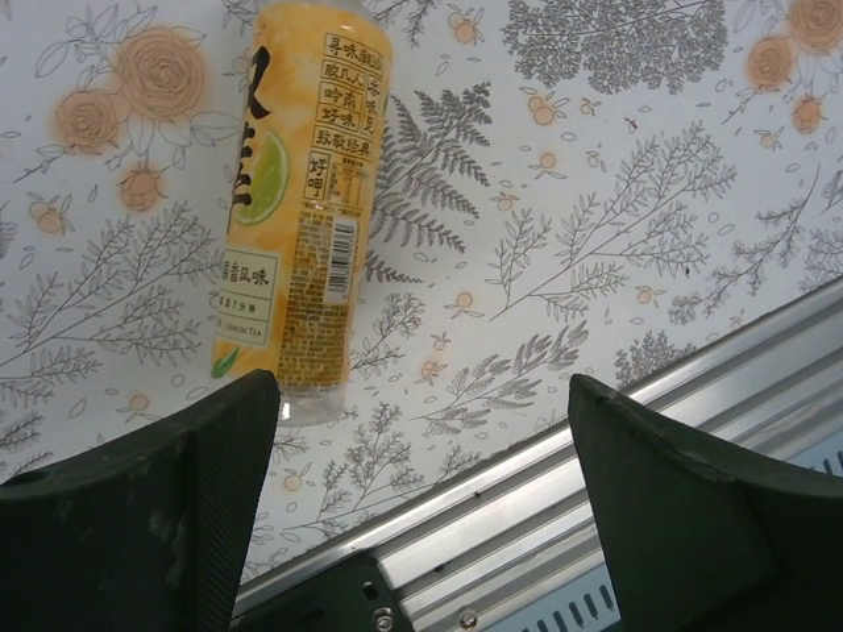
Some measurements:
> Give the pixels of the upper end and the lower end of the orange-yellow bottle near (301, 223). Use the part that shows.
(335, 6) and (272, 420)
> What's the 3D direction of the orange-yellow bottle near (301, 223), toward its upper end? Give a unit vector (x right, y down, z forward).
[0.16, -0.98, -0.06]
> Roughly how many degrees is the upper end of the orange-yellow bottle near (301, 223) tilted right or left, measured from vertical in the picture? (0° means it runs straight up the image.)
9° right
